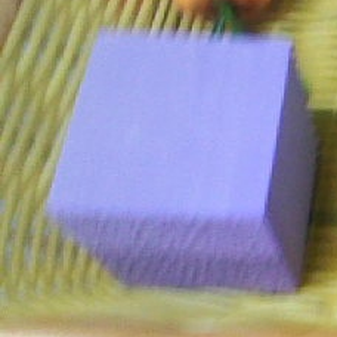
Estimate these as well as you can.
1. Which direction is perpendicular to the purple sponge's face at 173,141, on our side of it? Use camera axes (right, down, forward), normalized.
(-0.31, -0.47, -0.82)
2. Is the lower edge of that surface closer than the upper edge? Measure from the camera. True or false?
True.
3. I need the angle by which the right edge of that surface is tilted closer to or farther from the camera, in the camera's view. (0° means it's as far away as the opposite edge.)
21 degrees closer.
